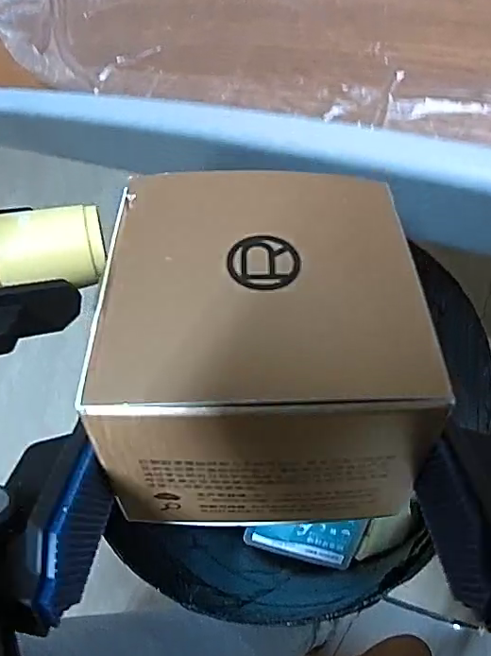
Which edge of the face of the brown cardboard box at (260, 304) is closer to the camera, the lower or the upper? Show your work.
Normal (right, down, forward): [-0.07, -0.58, -0.81]
Result: Lower
